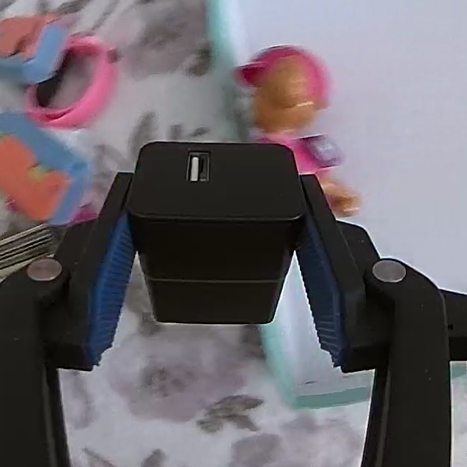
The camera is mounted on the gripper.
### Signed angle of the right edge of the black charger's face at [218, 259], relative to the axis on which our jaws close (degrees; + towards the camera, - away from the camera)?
3

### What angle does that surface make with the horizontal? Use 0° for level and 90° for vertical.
56°

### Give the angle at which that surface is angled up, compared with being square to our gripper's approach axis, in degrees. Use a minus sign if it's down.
-19

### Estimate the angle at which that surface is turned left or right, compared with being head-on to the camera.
left by 4°

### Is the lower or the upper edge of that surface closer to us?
the upper edge

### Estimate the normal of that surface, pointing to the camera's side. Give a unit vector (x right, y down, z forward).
x=-0.01, y=0.82, z=-0.58

